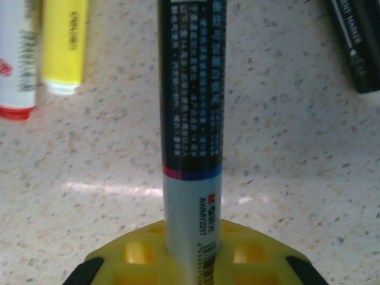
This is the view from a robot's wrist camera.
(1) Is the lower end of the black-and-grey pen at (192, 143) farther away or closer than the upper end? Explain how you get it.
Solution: Ends: lower (193, 284); upper (191, 0)
Axis, upper to lower (right, down, forward): x=0.01, y=0.97, z=0.24
Result: Farther away.
